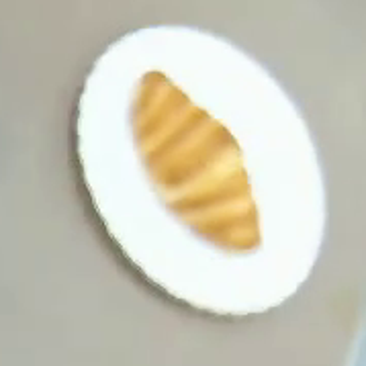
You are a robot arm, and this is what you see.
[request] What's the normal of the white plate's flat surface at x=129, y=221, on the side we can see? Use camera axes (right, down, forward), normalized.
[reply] x=0.55, y=-0.35, z=-0.76
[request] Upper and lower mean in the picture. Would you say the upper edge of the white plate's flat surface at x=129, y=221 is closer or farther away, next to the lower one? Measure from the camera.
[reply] farther away
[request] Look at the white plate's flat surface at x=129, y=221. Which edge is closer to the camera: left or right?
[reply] the left edge
